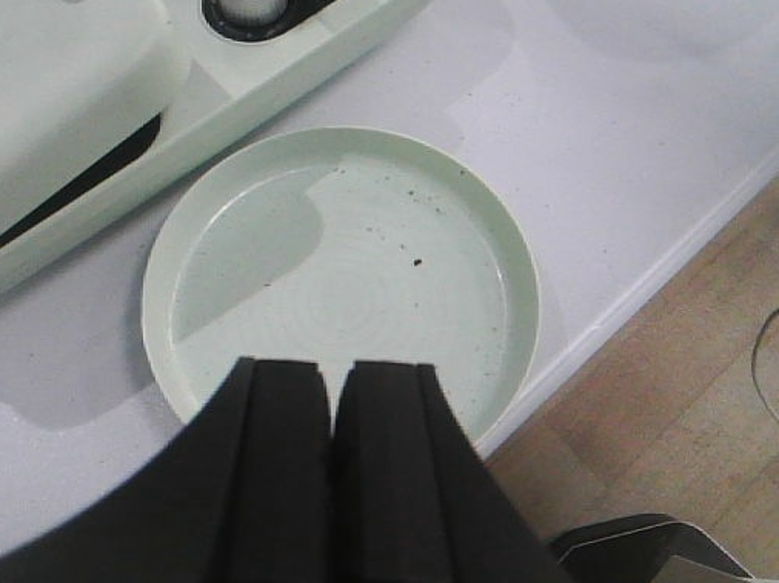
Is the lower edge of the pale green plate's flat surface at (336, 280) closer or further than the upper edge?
closer

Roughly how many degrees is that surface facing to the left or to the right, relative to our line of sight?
0°

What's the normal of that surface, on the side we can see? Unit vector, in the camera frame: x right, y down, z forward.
[0.06, -0.40, -0.91]

